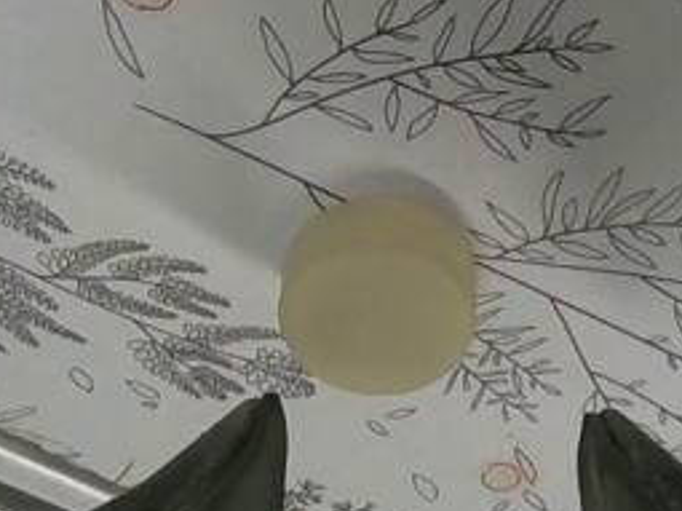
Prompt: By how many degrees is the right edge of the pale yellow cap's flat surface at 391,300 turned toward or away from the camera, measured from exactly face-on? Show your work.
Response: Normal (right, down, forward): (-0.11, 0.50, -0.86)
Result: Toward by 5 degrees.

